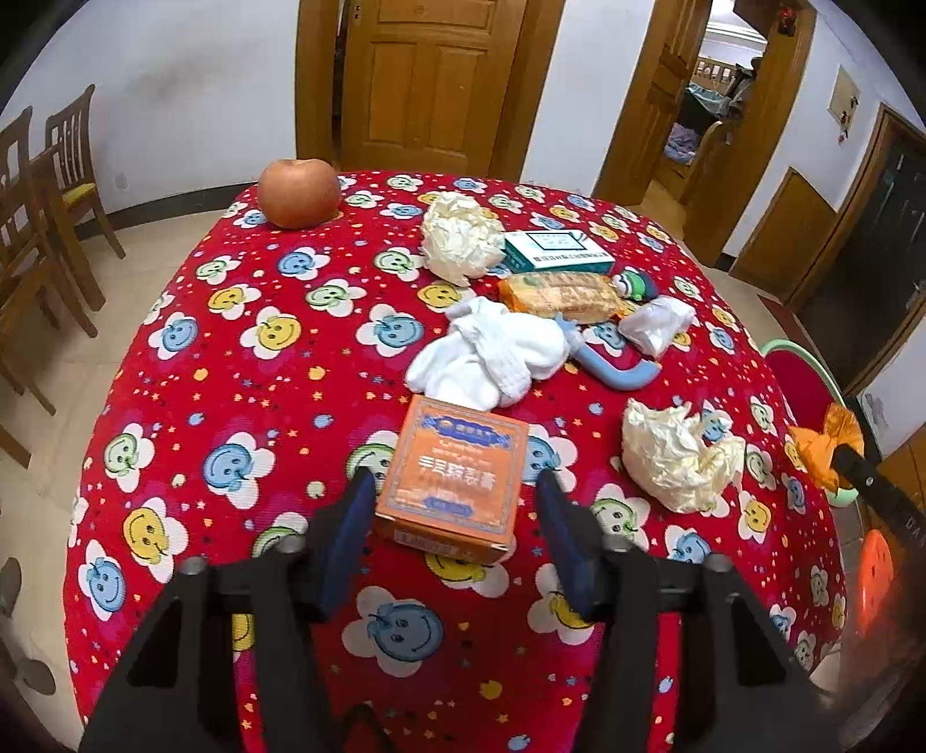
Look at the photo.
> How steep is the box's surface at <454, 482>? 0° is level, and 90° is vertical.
4 degrees
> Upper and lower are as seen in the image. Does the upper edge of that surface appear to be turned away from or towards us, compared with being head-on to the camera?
away from us
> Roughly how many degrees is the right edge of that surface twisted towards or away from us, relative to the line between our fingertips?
away from us by 5 degrees
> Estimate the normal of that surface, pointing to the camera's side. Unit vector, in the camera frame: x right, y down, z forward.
x=0.11, y=-0.58, z=-0.80
